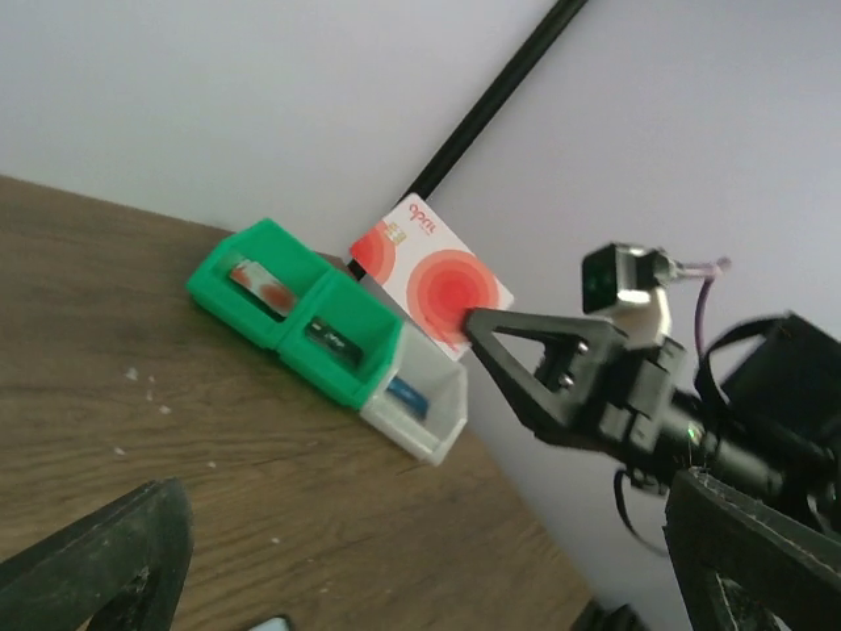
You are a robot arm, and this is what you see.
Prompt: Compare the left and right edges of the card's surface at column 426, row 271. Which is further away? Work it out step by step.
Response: Normal (right, down, forward): (0.17, -0.22, -0.96)
Result: The right edge.

